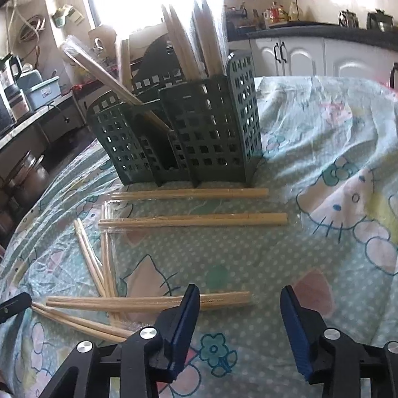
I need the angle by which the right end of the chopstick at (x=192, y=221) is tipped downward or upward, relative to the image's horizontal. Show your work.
Ends: right (x=287, y=218); left (x=98, y=225)
Result: 2 degrees up
